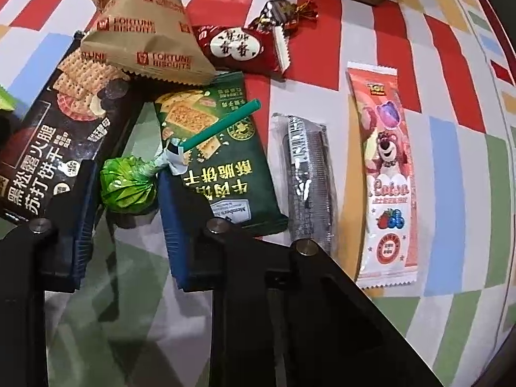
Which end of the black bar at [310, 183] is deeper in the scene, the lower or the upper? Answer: Upper.
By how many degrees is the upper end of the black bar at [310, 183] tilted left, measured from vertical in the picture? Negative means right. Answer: 5
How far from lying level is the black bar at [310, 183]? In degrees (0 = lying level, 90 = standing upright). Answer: 1°.
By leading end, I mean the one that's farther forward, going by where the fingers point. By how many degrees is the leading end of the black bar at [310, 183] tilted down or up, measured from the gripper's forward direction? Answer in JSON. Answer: {"direction": "up", "degrees": 41}
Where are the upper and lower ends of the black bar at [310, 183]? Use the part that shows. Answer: [300, 112] and [313, 255]
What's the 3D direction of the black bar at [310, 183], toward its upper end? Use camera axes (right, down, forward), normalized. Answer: x=-0.05, y=-0.97, z=0.24
